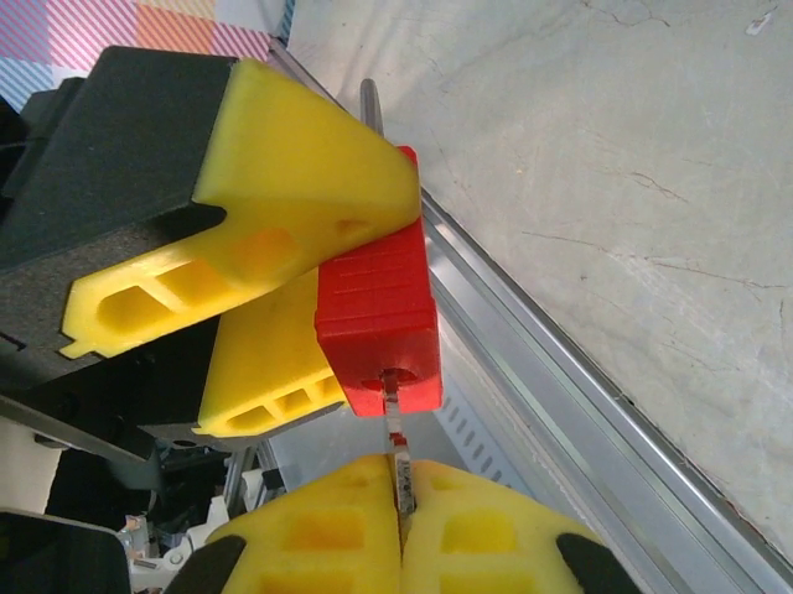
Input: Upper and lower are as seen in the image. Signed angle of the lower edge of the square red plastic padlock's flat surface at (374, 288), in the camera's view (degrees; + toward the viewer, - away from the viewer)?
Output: 32
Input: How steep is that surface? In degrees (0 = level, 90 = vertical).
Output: 56 deg
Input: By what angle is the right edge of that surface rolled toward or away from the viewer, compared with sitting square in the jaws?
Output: 8 deg toward
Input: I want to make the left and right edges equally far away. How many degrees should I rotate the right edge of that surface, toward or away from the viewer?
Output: turn it 12 deg away from the viewer
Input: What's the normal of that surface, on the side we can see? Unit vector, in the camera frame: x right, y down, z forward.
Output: [-0.14, -0.50, -0.85]
